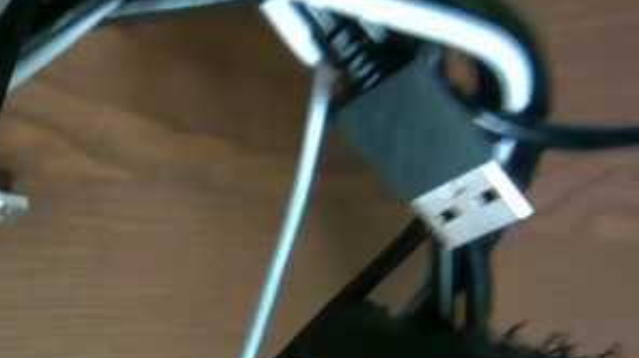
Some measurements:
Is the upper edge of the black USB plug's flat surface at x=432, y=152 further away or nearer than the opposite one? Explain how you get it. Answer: Normal (right, down, forward): (-0.04, 0.49, -0.87)
Result: nearer
